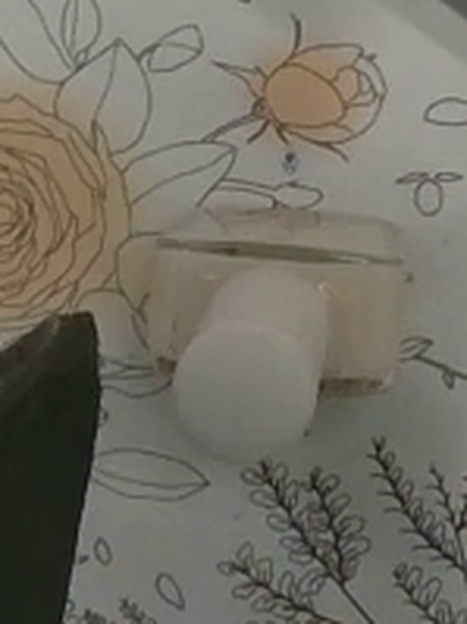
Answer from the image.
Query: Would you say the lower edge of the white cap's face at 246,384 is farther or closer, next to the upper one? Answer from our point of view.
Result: Farther
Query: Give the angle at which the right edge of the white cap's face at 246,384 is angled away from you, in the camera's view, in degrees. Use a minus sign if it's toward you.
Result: -8
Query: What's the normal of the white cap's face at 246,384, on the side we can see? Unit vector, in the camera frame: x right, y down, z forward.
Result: [-0.14, 0.23, -0.96]
